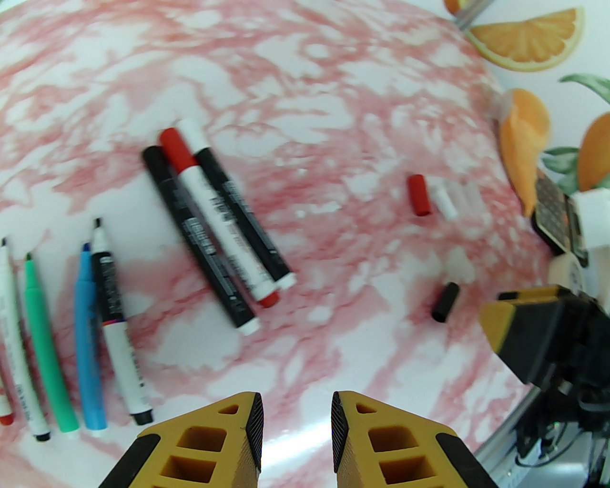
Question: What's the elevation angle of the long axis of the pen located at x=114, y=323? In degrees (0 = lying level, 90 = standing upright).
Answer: 1 degree.

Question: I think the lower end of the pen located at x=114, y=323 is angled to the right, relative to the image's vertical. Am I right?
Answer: Yes.

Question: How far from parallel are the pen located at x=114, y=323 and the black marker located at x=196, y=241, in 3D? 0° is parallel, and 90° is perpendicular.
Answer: 17 degrees.

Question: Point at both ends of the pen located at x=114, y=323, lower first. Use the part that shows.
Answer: x=145, y=424 and x=98, y=218

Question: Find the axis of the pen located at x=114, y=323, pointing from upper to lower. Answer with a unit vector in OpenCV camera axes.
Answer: [0.29, 0.94, -0.19]

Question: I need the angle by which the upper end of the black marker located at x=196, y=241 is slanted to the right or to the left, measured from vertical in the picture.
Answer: Left by 30 degrees.

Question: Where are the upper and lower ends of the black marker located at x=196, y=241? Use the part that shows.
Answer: x=147, y=147 and x=252, y=332

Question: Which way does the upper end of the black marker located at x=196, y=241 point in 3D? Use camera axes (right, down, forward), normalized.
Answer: [-0.54, -0.84, 0.05]

